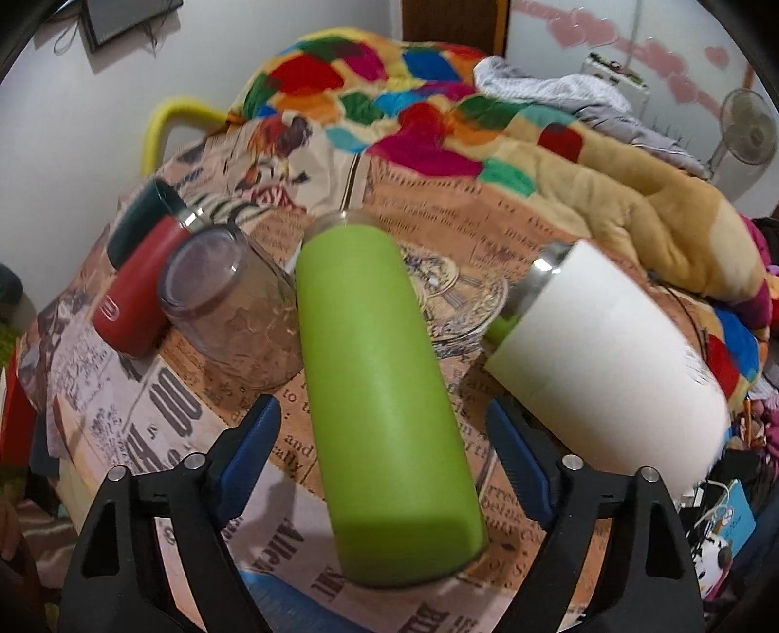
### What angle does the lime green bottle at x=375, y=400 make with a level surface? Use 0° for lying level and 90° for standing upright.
4 deg

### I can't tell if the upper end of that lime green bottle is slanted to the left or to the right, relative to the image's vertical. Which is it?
Left

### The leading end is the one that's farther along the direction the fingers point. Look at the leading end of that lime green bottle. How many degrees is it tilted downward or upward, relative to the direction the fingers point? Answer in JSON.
{"direction": "up", "degrees": 44}

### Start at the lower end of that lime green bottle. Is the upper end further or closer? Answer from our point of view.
Further

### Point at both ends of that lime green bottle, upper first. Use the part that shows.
x=338, y=211 and x=417, y=583

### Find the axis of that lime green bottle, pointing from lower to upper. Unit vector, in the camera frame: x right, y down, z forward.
(-0.22, -0.83, 0.51)

